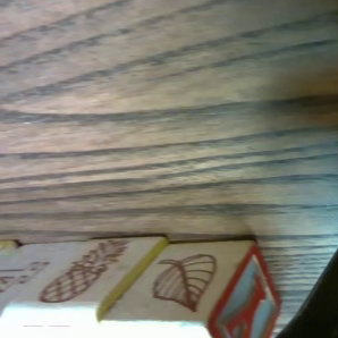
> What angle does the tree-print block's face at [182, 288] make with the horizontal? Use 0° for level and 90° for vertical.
88°
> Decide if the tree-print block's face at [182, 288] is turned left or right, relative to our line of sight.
left
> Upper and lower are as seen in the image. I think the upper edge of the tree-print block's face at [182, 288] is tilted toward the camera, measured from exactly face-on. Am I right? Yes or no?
no
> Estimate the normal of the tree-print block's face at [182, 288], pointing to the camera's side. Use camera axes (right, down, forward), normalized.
[-0.33, -0.88, -0.33]
